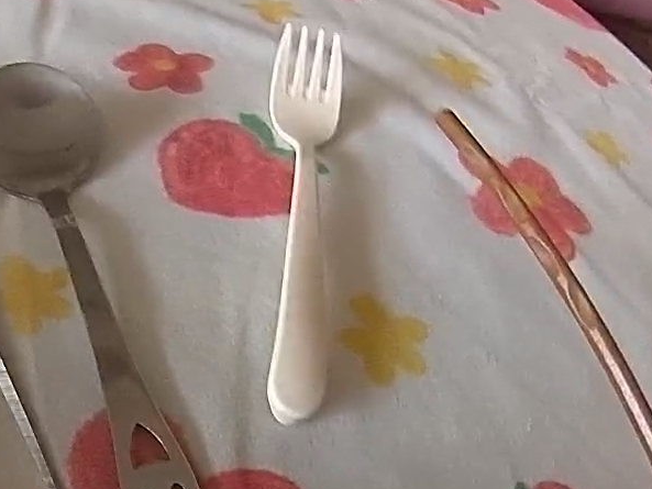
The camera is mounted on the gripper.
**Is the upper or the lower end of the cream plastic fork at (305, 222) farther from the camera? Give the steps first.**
Ends: upper (301, 21); lower (296, 425)
Axis, lower to upper (right, down, forward): [0.01, -0.70, 0.71]
Result: the upper end

